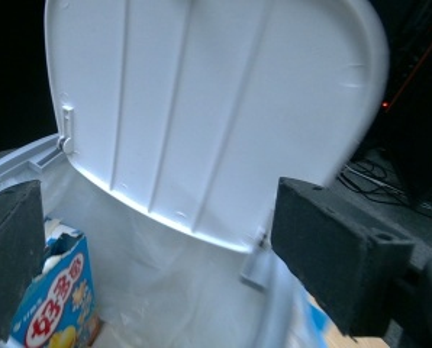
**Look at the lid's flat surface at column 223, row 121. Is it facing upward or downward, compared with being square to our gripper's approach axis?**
Down

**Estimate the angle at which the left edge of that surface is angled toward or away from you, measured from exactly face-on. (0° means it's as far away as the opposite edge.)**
Away by 16°

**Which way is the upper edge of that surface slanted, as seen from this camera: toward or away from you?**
Toward

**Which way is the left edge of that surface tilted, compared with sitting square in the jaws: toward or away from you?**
Away

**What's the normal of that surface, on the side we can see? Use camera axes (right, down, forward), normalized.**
(-0.29, 0.47, -0.84)

